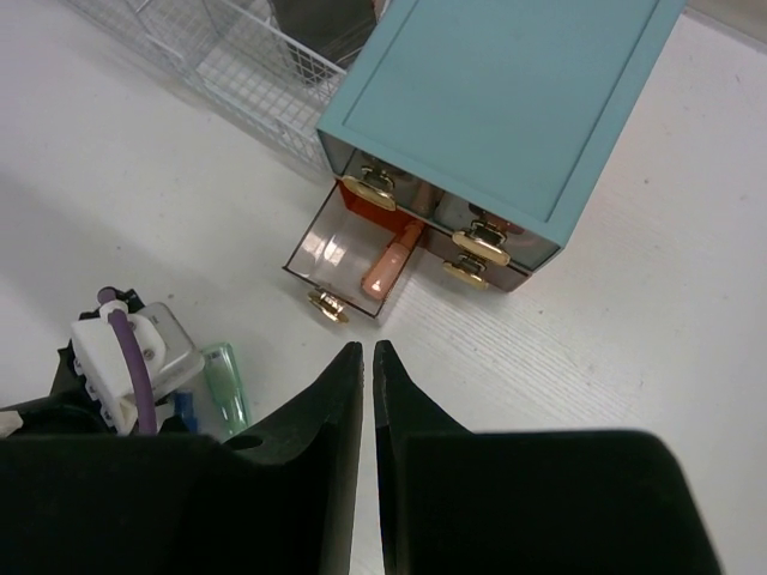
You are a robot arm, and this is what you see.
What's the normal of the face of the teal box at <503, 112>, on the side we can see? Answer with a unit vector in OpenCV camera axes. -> (-0.06, -0.19, -0.98)
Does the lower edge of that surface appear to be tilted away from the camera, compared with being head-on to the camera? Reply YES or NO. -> NO
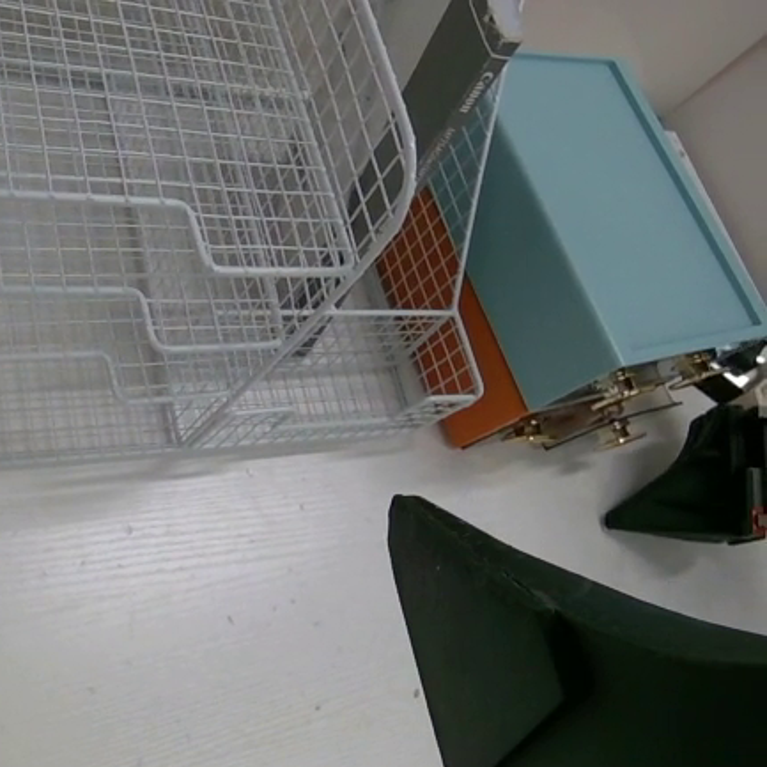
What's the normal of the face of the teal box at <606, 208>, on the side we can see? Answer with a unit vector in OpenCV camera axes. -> (0.56, -0.40, -0.73)
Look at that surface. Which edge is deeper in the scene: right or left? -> Right.
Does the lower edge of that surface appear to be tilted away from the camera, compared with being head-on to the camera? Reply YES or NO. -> NO
